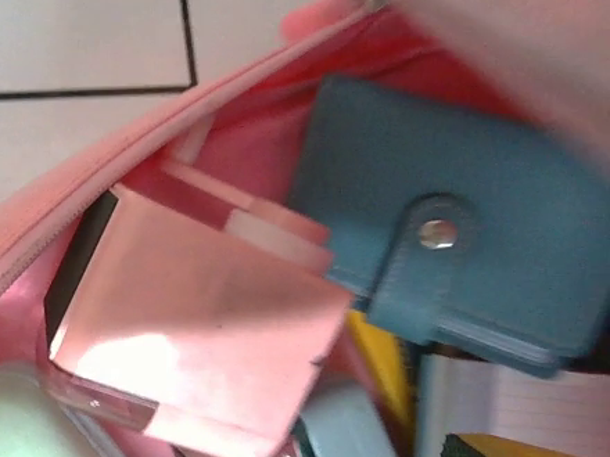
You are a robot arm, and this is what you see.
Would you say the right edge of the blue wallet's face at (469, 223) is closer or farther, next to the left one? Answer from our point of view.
farther
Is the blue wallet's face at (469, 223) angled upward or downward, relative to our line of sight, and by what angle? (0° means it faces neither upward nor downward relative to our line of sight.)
upward by 7 deg
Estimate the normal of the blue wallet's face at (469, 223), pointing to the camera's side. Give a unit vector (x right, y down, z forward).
(0.15, -0.11, -0.98)
